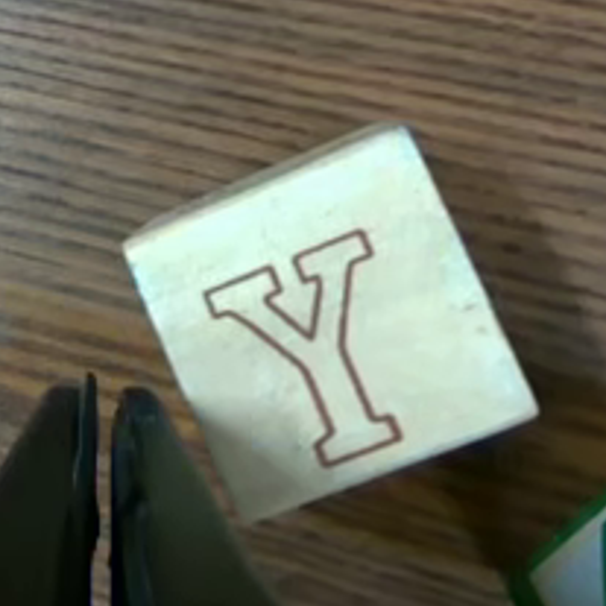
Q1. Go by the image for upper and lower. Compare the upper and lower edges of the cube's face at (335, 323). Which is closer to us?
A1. upper

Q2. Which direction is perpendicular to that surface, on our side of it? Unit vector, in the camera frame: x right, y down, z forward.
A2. (0.00, 0.16, -0.99)

